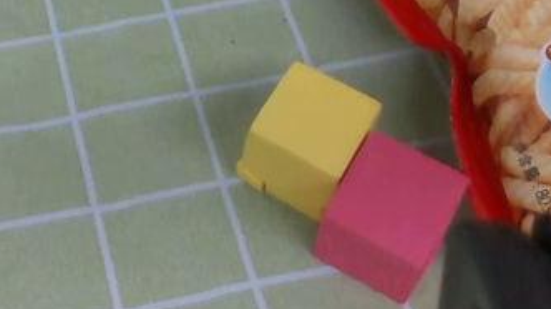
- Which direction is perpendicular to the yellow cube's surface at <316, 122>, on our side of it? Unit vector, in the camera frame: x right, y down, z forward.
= x=0.09, y=-0.46, z=-0.88
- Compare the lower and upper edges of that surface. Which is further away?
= Upper.
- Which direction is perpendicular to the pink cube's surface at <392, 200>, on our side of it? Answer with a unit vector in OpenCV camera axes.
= x=0.06, y=-0.46, z=-0.89
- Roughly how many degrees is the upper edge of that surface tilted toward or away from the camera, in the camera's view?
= Away by 25 degrees.
